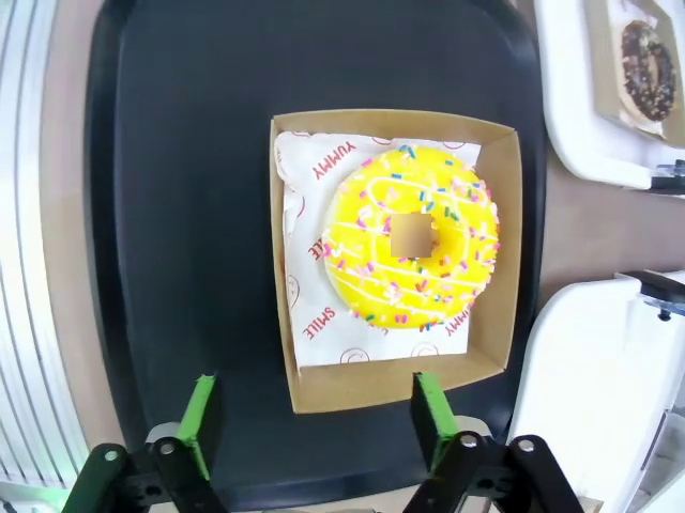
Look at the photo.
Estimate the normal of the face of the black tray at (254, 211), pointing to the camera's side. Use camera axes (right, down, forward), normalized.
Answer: [0.24, 0.16, -0.96]
